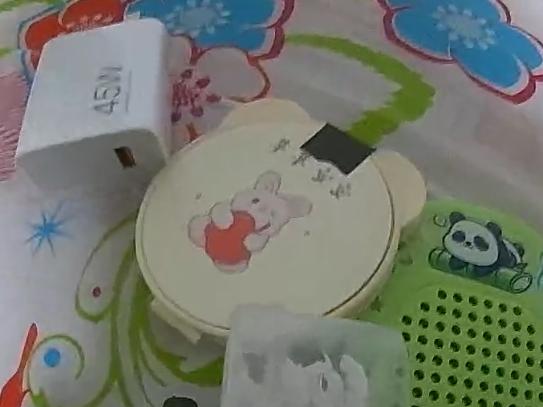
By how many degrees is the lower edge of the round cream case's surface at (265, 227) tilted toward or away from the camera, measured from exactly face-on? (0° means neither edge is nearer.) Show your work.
Normal (right, down, forward): (-0.12, -0.55, -0.83)
Result: Toward by 31 deg.
